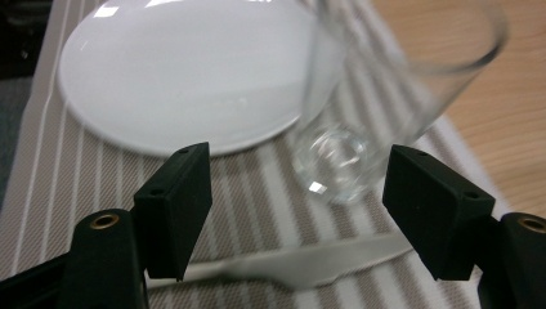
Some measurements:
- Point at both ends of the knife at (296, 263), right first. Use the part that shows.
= (412, 249) and (183, 275)
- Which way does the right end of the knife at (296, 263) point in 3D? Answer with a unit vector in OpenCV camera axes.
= [0.99, -0.07, 0.12]
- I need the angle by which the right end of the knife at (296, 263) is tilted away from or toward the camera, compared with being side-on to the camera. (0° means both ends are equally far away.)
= Away by 11°
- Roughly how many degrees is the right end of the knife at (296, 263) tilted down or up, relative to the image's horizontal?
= Up by 7°
